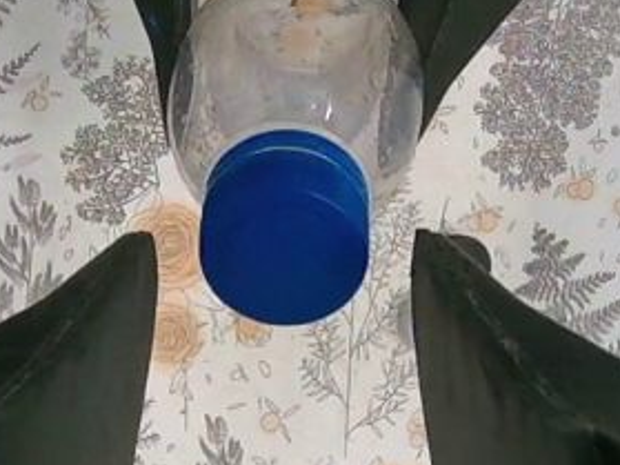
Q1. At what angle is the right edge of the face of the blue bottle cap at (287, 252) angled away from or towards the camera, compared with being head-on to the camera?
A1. 3 deg towards.

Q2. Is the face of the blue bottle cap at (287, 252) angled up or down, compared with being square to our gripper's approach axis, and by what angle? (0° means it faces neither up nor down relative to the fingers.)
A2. 23 deg up.

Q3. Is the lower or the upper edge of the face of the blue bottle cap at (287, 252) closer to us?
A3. Upper.

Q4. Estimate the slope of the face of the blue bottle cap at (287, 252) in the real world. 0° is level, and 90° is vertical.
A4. 35 deg.

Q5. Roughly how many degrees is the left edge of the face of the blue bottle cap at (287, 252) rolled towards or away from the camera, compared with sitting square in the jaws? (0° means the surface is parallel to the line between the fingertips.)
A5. 2 deg away.

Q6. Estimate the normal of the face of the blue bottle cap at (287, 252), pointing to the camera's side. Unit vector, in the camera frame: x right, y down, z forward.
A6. x=-0.02, y=0.54, z=-0.84

